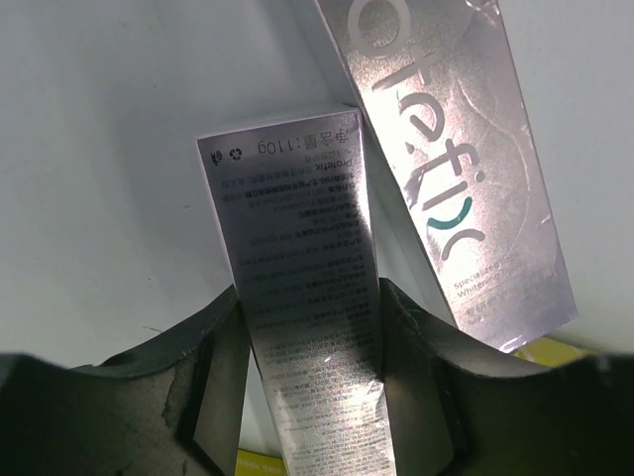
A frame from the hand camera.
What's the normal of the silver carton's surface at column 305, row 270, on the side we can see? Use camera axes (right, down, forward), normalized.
[0.13, 0.32, -0.94]
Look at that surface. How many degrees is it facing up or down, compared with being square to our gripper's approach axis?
Up by 32°.
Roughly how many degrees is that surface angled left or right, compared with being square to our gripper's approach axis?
Right by 9°.
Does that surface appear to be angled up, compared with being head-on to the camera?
No.
